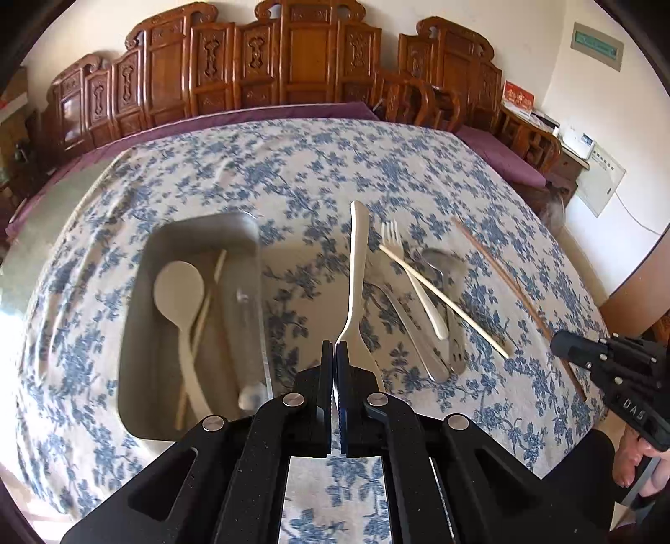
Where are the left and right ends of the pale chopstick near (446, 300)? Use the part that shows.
(379, 245) and (509, 358)

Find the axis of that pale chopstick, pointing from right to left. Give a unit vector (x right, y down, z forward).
(-0.70, -0.62, 0.36)

